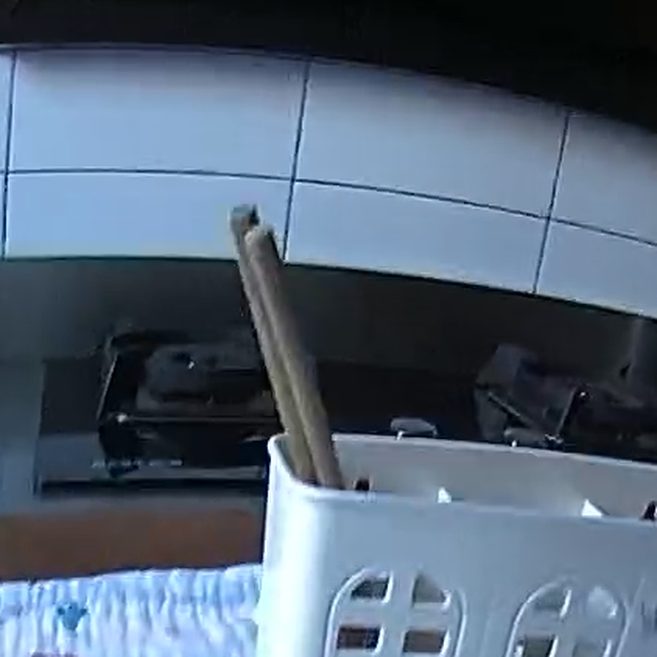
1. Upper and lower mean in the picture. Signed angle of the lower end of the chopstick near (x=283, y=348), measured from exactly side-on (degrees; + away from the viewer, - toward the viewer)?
34
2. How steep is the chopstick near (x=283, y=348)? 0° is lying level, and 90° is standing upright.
61 degrees
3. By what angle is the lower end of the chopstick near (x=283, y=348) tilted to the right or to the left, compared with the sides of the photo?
to the right by 16 degrees
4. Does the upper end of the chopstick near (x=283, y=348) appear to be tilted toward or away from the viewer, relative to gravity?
toward the viewer
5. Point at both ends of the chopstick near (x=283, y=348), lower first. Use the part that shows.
(x=322, y=493) and (x=242, y=206)
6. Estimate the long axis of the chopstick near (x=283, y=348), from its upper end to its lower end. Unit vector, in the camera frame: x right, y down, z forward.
[0.18, 0.83, 0.53]
